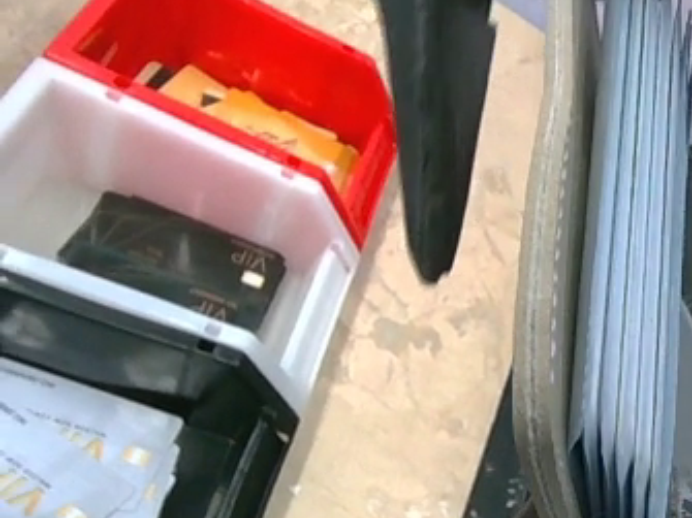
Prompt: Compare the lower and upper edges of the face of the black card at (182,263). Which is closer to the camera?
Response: lower

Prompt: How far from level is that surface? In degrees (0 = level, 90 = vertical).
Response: 5 degrees

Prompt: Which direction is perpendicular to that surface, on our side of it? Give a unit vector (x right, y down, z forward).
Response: x=0.32, y=-0.60, z=-0.74

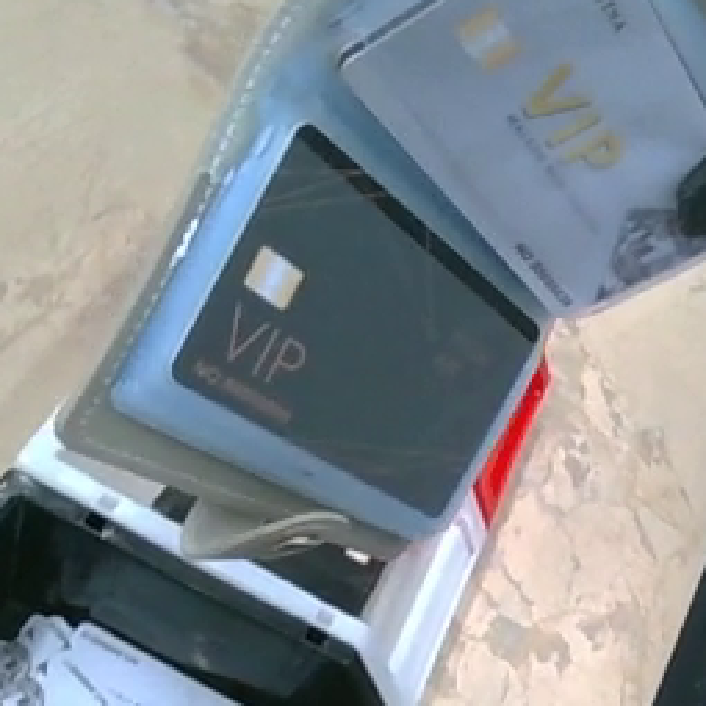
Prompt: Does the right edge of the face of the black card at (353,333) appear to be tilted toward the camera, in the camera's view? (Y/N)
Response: N

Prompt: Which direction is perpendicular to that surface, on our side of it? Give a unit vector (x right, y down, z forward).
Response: x=0.56, y=0.24, z=-0.79

